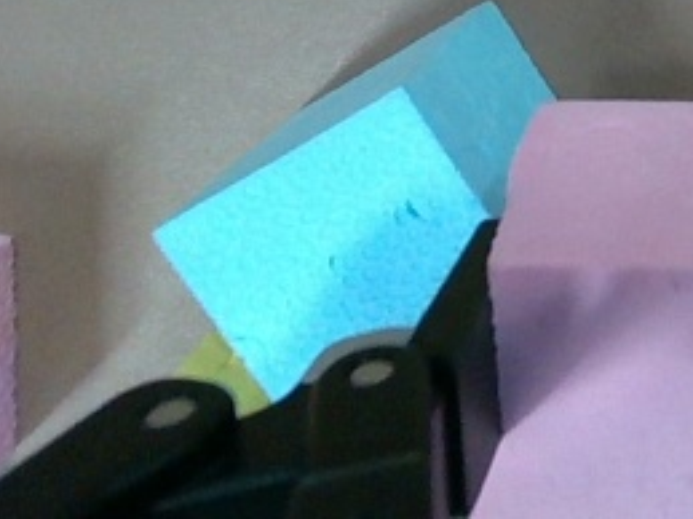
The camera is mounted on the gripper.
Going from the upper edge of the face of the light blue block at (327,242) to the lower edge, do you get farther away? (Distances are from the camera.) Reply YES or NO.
YES
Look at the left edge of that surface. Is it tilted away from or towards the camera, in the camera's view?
away from the camera
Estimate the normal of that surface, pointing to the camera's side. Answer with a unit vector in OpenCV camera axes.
x=-0.35, y=0.45, z=-0.82
